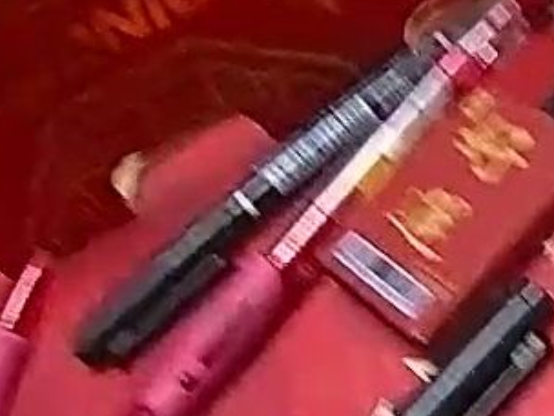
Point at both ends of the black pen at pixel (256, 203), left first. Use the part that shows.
(85, 366) and (433, 45)
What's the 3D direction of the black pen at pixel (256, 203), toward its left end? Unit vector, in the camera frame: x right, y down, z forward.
x=-0.74, y=0.67, z=0.03
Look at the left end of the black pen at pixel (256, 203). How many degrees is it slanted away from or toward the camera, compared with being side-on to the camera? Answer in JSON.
{"direction": "away", "degrees": 3}
